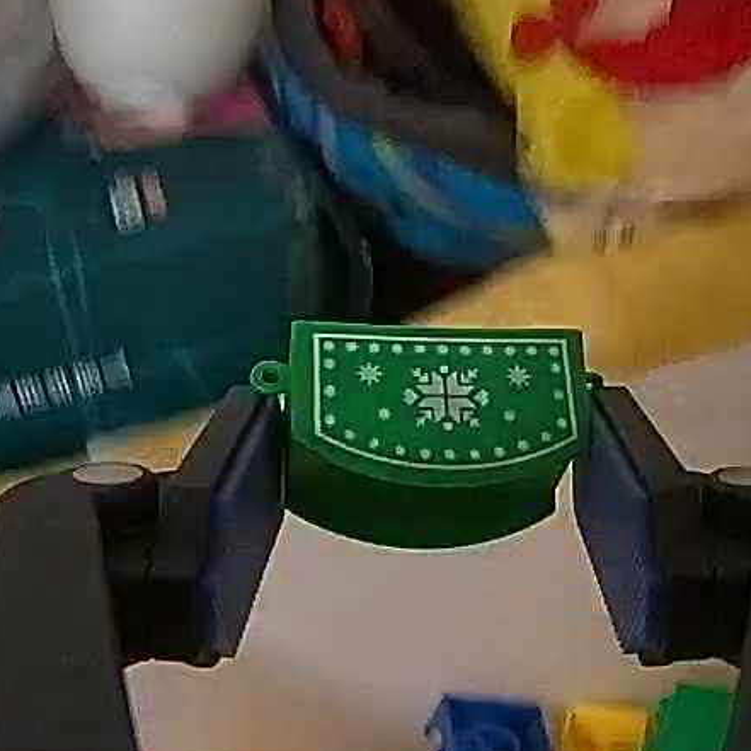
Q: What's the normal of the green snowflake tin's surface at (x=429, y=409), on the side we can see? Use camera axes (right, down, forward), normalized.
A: x=0.06, y=-0.47, z=-0.88
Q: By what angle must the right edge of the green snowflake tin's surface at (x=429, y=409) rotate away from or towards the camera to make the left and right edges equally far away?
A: Turn it towards the camera by 6°.
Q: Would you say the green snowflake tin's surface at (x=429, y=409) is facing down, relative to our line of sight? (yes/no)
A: No.
